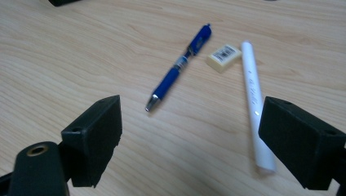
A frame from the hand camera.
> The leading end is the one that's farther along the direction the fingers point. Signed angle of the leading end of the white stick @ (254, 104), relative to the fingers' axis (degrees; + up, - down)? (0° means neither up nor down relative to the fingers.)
38
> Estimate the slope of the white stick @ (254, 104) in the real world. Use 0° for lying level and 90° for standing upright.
1 degree
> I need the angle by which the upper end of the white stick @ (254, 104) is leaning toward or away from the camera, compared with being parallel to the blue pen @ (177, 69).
5 degrees toward
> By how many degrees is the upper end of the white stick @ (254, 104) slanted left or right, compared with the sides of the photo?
7 degrees left
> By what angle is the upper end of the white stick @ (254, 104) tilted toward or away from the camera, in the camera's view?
37 degrees away
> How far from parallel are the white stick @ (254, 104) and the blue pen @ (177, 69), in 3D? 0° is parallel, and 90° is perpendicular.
21 degrees
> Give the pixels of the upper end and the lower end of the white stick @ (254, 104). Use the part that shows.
(246, 40) and (262, 171)
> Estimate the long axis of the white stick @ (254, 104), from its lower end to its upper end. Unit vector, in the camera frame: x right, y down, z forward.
(0.15, -0.82, 0.55)
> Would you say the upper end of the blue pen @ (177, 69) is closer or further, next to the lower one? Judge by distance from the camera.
further
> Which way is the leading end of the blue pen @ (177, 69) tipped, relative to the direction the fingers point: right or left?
right
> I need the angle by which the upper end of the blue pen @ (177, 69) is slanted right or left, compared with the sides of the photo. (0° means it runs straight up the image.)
37 degrees right
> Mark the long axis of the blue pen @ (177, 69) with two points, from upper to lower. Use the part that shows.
(210, 25) and (146, 110)
